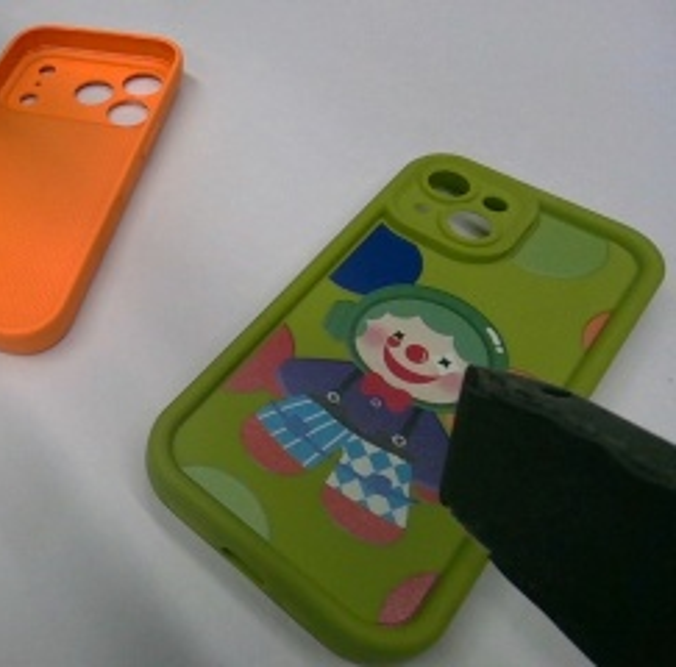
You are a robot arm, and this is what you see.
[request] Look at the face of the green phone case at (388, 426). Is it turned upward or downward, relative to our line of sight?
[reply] upward
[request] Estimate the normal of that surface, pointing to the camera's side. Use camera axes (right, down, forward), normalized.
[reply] [0.24, -0.57, -0.79]
